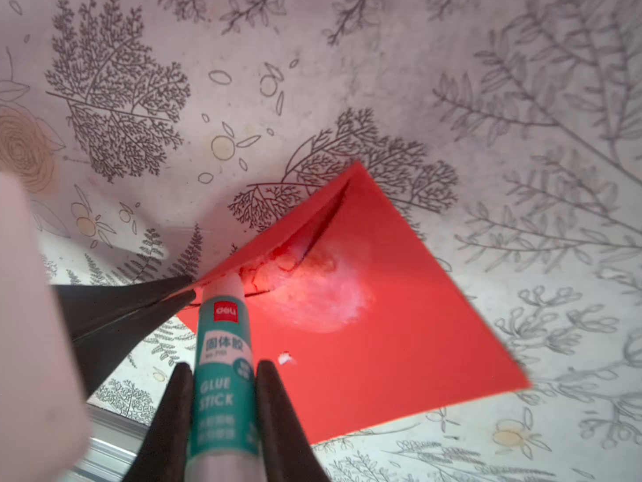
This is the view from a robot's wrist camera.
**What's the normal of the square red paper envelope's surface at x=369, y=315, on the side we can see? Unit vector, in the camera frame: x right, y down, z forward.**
x=0.08, y=0.54, z=-0.84

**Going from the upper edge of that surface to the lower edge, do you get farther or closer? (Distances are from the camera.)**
Farther.

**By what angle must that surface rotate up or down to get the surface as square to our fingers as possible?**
Turn it up by 2°.

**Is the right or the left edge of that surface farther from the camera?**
Right.

